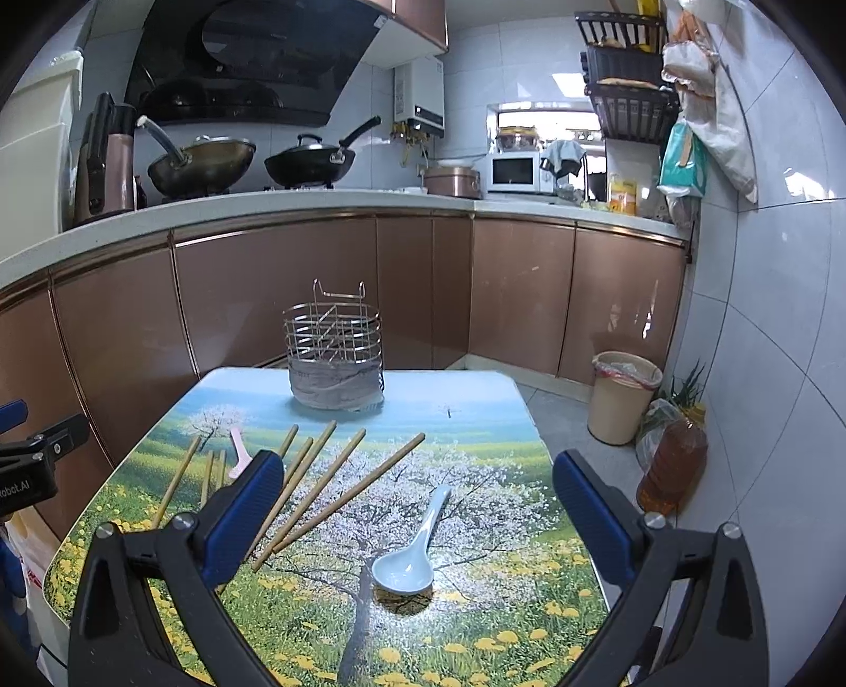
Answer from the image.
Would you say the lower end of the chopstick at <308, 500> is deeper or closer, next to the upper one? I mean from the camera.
Closer
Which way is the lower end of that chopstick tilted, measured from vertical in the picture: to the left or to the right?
Left
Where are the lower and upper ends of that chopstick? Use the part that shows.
<252, 570> and <364, 429>
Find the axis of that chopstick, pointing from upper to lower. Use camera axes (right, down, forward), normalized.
x=-0.32, y=0.37, z=-0.87
